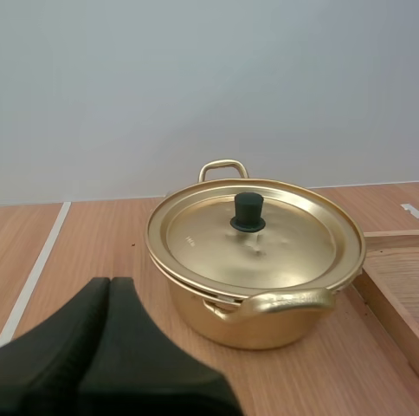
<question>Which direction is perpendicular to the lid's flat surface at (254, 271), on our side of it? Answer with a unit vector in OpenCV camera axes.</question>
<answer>x=-0.01, y=-0.86, z=-0.51</answer>
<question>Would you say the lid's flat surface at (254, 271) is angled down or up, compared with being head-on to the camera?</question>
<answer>up</answer>
